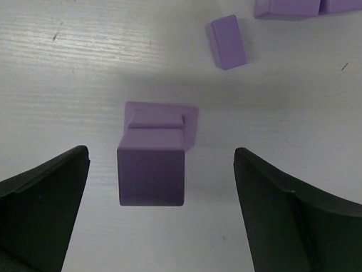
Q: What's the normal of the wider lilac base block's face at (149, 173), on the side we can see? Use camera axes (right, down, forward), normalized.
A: x=0.05, y=0.26, z=-0.96
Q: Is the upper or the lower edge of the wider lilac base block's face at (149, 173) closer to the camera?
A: The upper edge.
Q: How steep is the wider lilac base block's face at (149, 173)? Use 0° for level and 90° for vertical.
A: 3°.
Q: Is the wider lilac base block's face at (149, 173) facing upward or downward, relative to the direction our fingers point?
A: Upward.
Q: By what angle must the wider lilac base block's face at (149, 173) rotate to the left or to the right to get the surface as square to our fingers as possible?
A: Turn it to the left by 2°.
